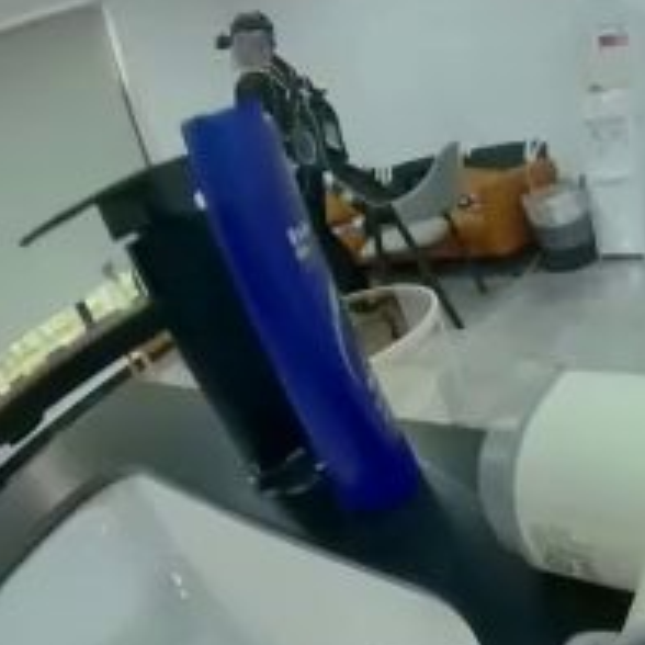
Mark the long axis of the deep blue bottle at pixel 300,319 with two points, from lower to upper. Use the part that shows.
390,507 and 225,106

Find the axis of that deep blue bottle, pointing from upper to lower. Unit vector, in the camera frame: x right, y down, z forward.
(0.36, 0.90, 0.25)

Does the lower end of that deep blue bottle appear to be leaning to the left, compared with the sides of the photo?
no

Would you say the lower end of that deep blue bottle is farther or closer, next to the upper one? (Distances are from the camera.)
farther

